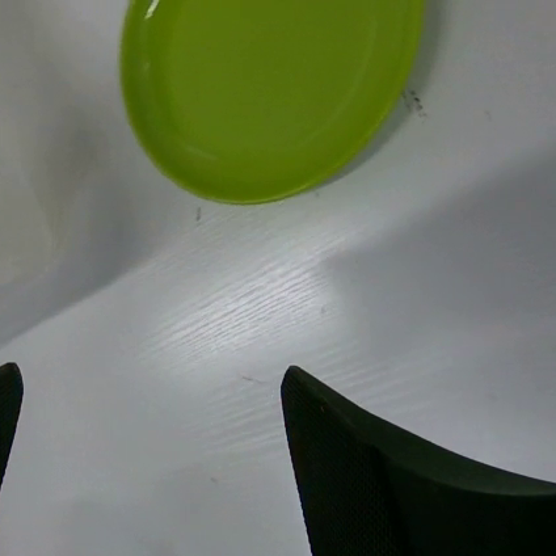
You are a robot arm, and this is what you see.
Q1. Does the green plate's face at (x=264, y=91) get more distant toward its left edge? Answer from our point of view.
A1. yes

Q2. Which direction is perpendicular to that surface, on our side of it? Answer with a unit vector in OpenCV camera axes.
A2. x=-0.33, y=0.09, z=-0.94

